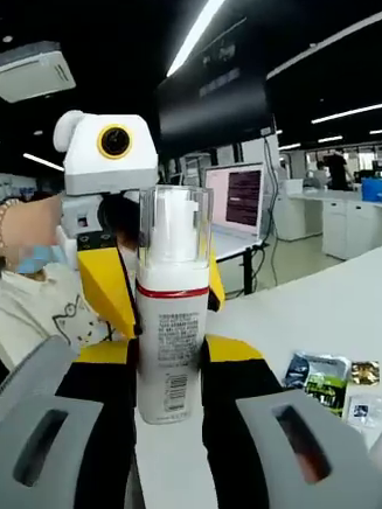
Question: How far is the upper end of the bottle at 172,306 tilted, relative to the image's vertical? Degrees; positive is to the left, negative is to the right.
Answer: -2

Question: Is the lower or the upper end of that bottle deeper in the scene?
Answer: Lower

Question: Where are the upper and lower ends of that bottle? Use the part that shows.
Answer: 176,186 and 167,424

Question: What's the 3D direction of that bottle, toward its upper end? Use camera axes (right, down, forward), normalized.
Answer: (0.04, -0.99, -0.11)

